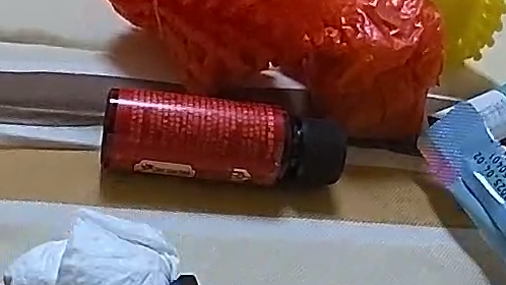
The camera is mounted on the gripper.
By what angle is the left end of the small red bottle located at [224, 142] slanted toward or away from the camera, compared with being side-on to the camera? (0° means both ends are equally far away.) Toward the camera by 12°
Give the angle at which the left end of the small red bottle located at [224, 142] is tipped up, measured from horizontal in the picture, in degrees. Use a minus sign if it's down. 10
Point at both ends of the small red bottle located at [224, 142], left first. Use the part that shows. [103, 122] and [344, 164]
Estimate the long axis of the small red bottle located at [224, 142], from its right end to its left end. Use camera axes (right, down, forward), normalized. [-0.96, -0.16, -0.24]
